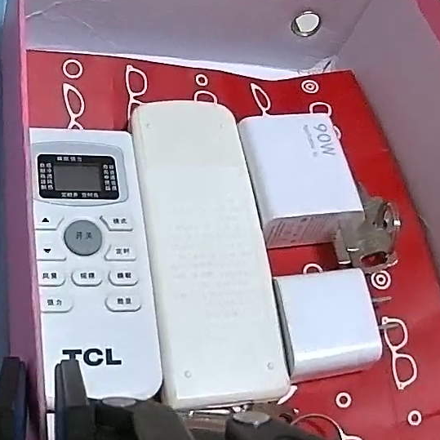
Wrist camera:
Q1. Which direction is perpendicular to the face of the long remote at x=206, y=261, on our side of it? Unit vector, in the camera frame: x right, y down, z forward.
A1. x=0.31, y=-0.48, z=-0.82

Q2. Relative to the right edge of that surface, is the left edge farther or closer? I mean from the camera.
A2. closer

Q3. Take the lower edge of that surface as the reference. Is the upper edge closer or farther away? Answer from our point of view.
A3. farther away

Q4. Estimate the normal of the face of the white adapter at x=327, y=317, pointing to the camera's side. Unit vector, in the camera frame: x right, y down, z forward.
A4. x=0.13, y=-0.50, z=-0.86

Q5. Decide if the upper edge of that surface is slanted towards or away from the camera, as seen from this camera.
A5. away from the camera

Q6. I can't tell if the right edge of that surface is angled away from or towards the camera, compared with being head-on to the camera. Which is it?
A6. away from the camera

